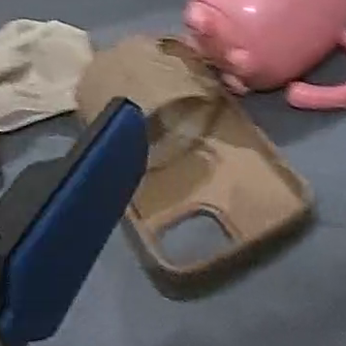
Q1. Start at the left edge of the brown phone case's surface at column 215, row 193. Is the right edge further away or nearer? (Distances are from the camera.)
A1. Nearer

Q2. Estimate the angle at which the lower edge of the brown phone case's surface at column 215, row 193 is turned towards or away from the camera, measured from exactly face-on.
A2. 35 degrees towards the camera

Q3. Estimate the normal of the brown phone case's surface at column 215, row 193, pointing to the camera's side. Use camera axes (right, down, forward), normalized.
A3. (-0.24, -0.59, -0.77)

